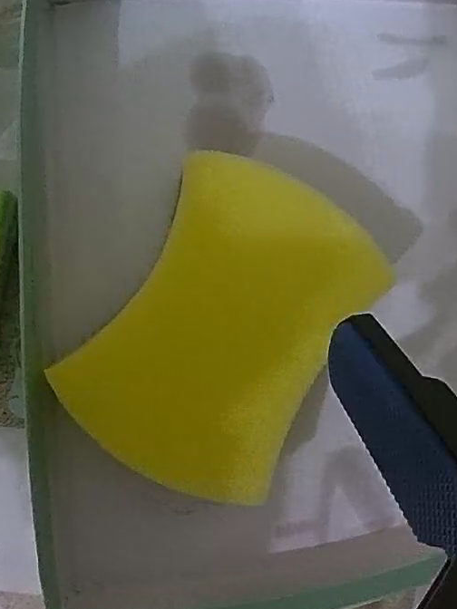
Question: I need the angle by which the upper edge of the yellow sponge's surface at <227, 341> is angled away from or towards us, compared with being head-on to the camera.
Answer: 6° towards

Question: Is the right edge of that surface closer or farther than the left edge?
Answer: Farther

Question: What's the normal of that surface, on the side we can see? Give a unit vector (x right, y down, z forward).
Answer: [0.18, 0.04, -0.98]

